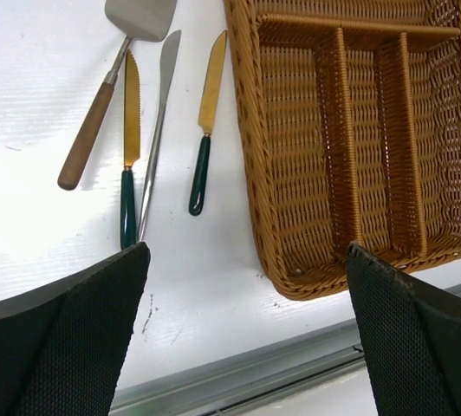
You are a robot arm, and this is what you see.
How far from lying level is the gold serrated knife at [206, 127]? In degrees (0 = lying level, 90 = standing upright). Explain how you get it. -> Ends: lower [195, 215]; upper [219, 29]
Axis, upper to lower (right, down, forward): x=-0.12, y=0.99, z=-0.03
Up: x=0.26, y=0.04, z=-0.96
Result: 2°
